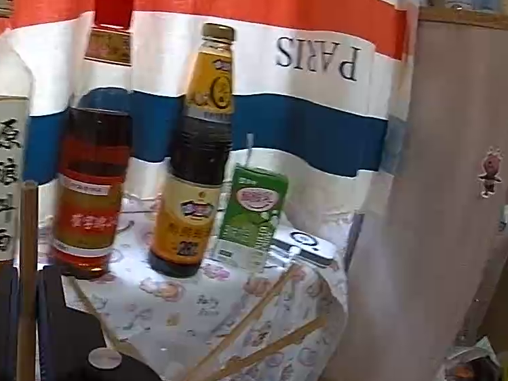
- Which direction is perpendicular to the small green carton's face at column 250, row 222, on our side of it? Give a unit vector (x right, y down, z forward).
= [0.03, 0.23, -0.97]
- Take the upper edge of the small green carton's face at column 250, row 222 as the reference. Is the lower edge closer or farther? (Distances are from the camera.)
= farther
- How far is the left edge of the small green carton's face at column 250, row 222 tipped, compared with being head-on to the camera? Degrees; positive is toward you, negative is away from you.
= 1
